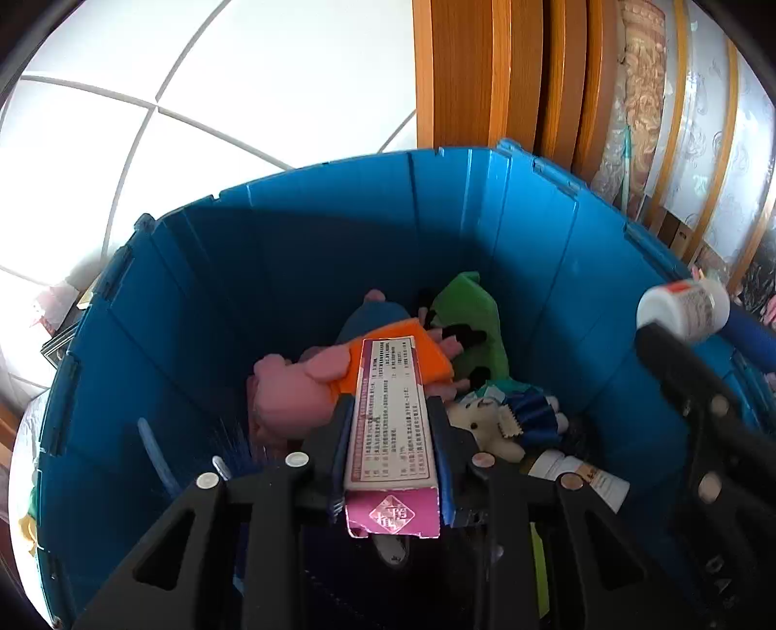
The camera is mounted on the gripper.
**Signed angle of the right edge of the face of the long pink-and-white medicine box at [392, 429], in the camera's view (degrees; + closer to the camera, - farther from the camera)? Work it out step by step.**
Normal (right, down, forward): [-0.08, -0.93, -0.37]
Result: 6

